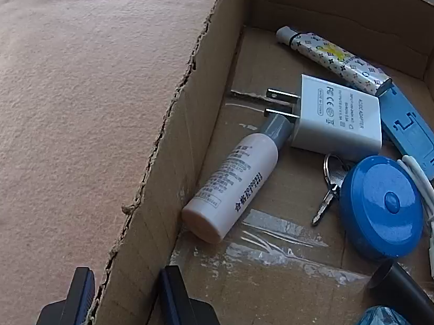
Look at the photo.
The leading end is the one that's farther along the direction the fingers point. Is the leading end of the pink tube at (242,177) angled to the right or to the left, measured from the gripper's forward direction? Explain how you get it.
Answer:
Ends: upper (285,116); lower (196,237)
Axis, lower to upper (right, down, forward): [0.53, -0.63, 0.57]
Fingers: [-0.28, -0.17, 0.95]
Result: Right
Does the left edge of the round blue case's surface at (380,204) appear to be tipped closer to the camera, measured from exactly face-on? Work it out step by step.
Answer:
Normal (right, down, forward): [0.15, -0.45, -0.88]
Result: Yes
